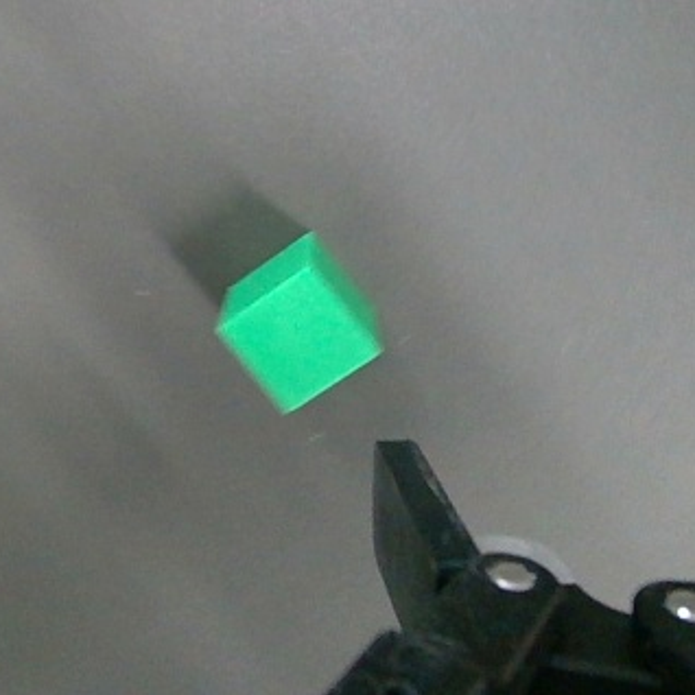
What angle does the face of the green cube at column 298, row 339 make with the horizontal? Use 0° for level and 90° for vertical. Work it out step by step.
Normal (right, down, forward): (0.08, 0.40, -0.91)
Up: (0.05, 0.42, -0.91)
Result: 2 degrees
